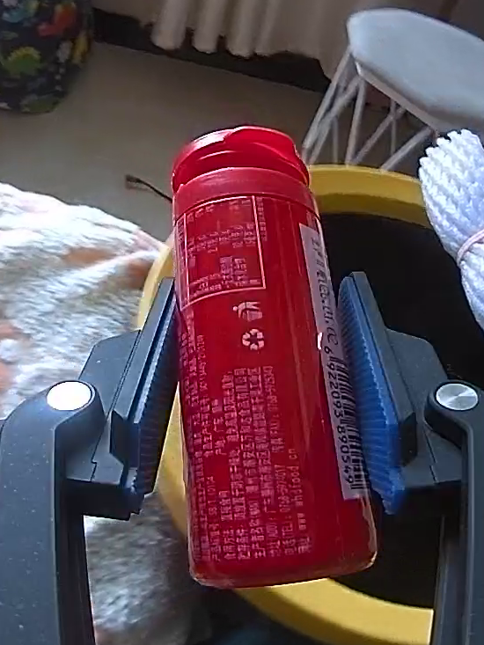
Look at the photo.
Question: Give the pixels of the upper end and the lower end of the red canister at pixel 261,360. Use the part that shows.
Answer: 243,129 and 280,587

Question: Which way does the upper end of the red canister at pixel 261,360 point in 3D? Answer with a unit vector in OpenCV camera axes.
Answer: [-0.06, -0.95, 0.31]

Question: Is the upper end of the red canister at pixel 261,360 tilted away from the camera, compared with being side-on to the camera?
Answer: Yes

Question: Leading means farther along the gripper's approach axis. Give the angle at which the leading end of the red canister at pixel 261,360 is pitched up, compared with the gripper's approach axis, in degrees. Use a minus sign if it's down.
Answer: 41

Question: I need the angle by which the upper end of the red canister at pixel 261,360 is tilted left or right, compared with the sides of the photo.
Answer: 5° left

